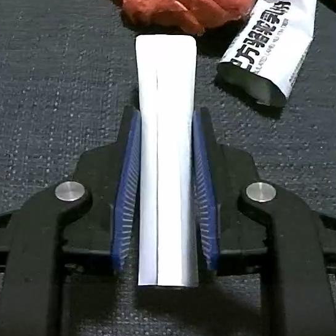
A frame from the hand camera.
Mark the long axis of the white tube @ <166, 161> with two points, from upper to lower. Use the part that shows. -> <165, 34> and <167, 287>
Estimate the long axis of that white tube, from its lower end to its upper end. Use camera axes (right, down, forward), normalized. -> (-0.01, -0.93, 0.36)
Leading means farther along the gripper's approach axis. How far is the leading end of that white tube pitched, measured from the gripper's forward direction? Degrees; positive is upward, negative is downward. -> 32
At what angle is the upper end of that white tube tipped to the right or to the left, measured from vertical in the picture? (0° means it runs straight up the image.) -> 0°
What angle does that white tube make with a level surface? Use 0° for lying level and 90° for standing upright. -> 1°
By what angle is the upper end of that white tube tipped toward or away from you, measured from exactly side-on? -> 25° away
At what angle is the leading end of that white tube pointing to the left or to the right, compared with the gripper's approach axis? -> 0°
